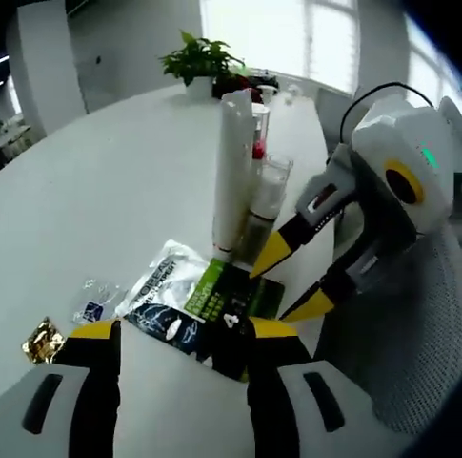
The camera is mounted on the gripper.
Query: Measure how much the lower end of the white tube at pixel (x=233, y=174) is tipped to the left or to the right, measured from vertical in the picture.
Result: to the left by 5°
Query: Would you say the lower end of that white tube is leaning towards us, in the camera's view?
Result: no
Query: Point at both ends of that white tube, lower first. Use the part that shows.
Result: (x=222, y=260) and (x=238, y=89)
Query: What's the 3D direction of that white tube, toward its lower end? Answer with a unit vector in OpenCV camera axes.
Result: (-0.11, 0.69, 0.72)
